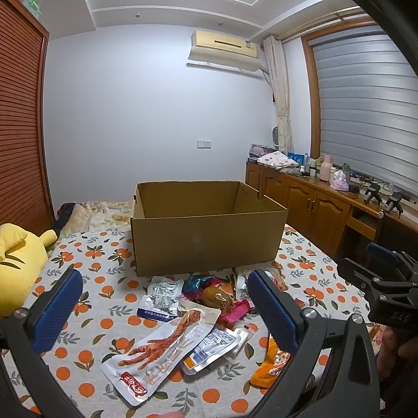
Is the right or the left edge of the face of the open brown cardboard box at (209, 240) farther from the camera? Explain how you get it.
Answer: Normal (right, down, forward): [0.30, 0.40, -0.87]
Result: Right.
